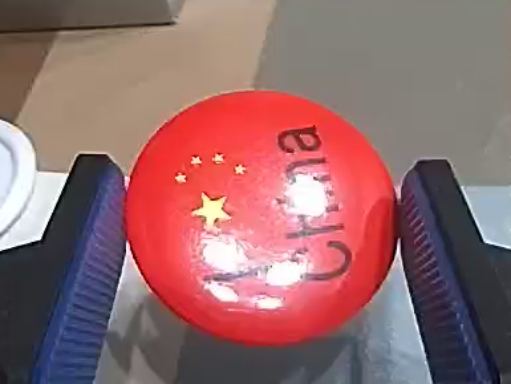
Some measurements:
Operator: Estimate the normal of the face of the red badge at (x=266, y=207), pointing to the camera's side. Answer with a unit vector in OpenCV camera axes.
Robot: (0.08, -0.41, -0.91)
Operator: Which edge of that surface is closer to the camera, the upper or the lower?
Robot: Lower
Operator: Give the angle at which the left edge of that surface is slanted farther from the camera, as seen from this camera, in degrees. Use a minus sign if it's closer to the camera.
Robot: -6
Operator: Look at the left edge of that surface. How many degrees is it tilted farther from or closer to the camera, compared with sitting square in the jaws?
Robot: 5° closer
